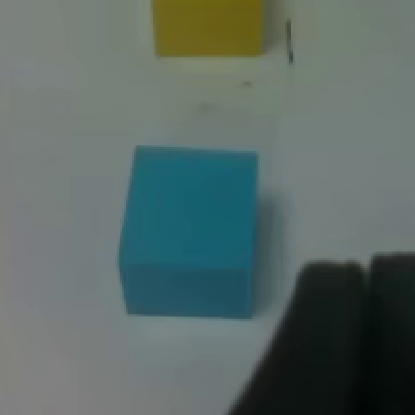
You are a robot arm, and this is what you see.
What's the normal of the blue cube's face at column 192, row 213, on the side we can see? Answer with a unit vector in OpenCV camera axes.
[-0.01, -0.49, -0.87]
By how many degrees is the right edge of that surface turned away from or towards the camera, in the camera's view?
Towards by 2°.
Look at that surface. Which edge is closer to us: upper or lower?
Lower.
